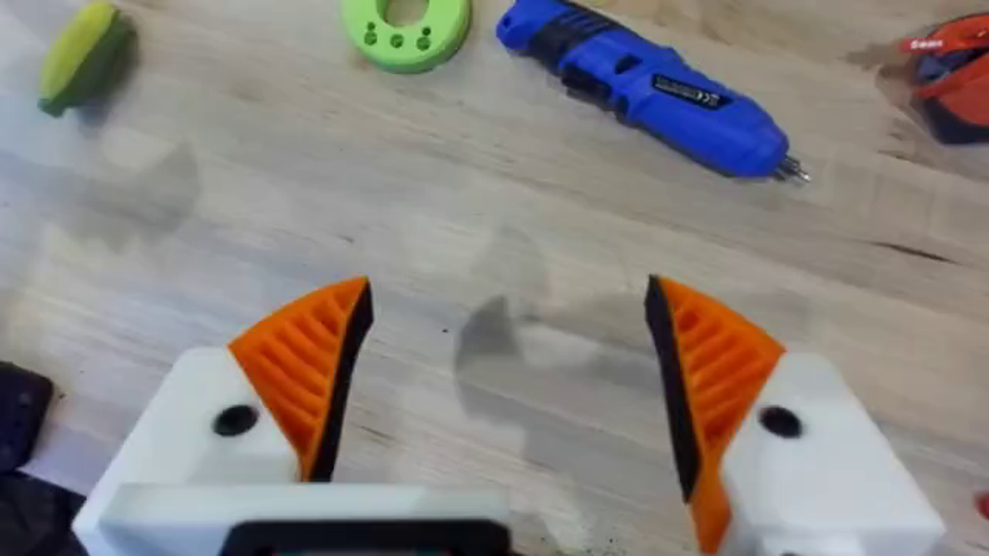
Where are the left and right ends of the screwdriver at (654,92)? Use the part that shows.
(506,6) and (807,181)
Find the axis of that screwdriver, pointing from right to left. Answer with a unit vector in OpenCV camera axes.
(-0.83, -0.54, 0.12)
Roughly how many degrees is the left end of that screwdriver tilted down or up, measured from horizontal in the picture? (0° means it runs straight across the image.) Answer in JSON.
{"direction": "up", "degrees": 30}
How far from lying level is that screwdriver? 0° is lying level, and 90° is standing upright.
2°.
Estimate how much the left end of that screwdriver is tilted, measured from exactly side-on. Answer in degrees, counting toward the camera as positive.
-4
